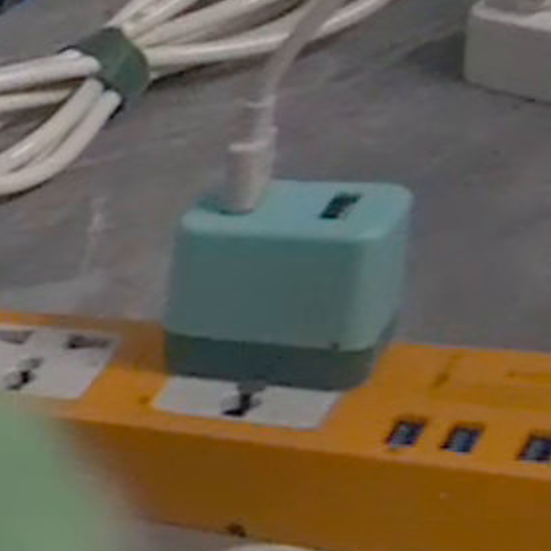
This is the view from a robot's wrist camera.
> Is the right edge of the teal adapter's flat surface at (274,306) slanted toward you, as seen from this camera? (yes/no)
Yes.
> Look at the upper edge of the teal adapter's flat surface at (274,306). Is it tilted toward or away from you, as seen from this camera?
Toward.
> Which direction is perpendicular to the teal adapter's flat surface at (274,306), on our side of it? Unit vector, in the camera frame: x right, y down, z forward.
[-0.27, 0.48, -0.84]
